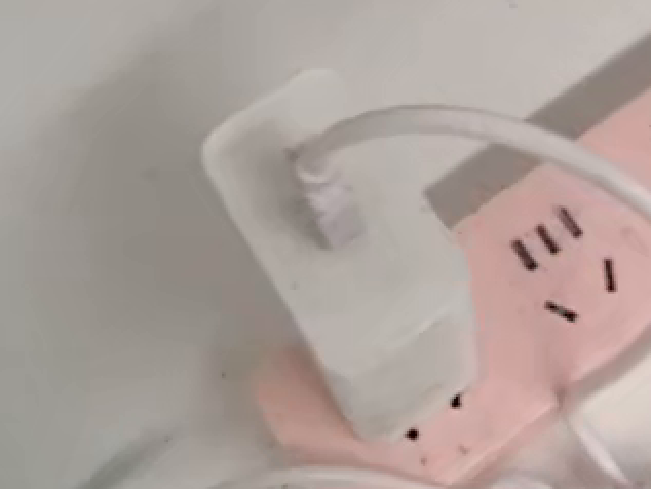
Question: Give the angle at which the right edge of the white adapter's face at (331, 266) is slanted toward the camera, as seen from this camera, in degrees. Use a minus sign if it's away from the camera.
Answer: 7

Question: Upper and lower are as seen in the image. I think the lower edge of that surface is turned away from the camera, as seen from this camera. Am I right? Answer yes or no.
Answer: No.

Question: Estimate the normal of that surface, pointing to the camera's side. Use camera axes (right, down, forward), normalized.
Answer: x=-0.12, y=-0.31, z=-0.94

